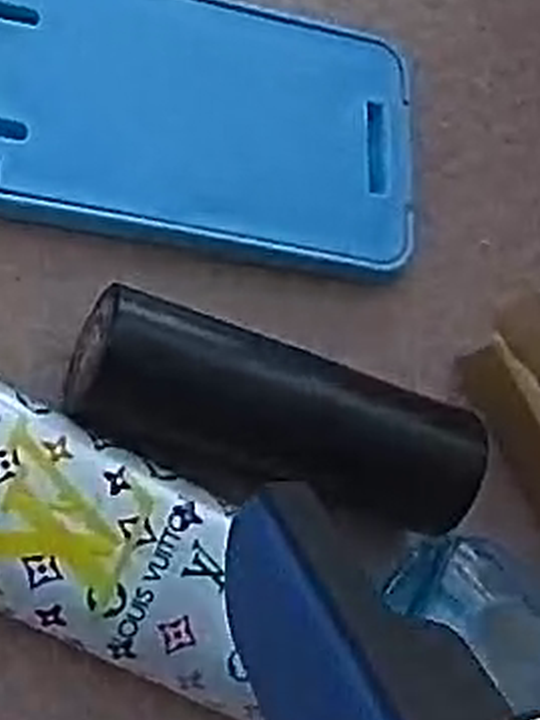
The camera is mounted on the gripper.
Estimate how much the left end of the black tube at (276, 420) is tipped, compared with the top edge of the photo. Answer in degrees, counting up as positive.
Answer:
17
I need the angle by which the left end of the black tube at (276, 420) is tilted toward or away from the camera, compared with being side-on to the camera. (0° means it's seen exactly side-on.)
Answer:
20 degrees toward the camera
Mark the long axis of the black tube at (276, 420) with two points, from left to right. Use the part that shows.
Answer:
(72, 354) and (481, 482)
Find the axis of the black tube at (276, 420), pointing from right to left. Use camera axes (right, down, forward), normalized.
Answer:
[-0.90, -0.30, -0.31]
